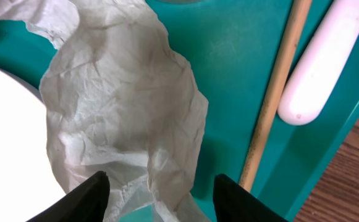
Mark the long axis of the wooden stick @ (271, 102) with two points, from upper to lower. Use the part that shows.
(302, 0) and (244, 189)
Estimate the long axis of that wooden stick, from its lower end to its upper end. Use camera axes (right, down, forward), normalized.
x=0.17, y=-0.95, z=-0.27
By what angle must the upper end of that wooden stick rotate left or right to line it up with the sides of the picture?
Turn it left by 17°.
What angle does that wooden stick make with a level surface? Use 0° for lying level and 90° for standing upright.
1°.
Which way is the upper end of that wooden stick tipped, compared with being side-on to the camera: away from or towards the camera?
Towards the camera.
